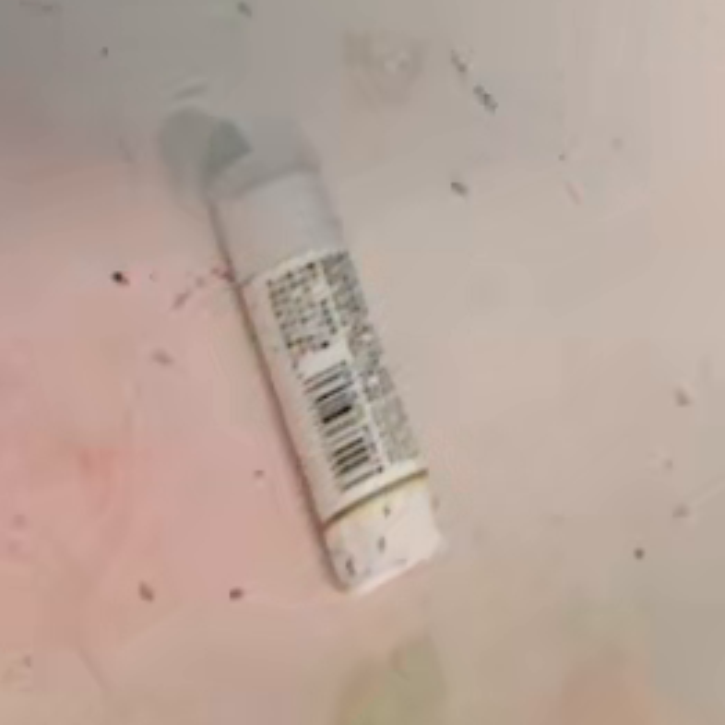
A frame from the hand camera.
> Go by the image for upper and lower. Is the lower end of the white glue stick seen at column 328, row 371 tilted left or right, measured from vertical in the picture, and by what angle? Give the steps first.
Ends: lower column 397, row 576; upper column 261, row 173
Result: right by 19°
